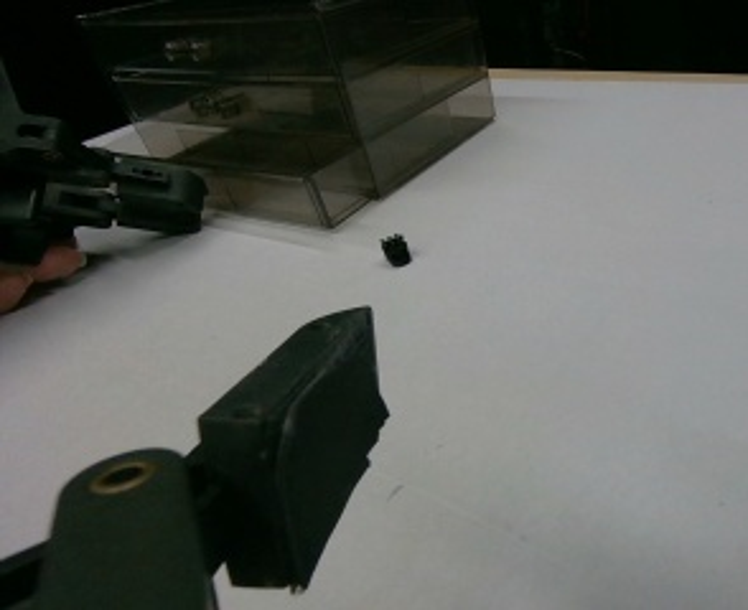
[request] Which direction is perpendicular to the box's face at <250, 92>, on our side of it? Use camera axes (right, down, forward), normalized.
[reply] [-0.64, 0.57, -0.52]
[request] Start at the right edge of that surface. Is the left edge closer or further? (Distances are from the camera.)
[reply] Further.
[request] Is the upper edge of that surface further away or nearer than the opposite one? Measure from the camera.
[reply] Nearer.
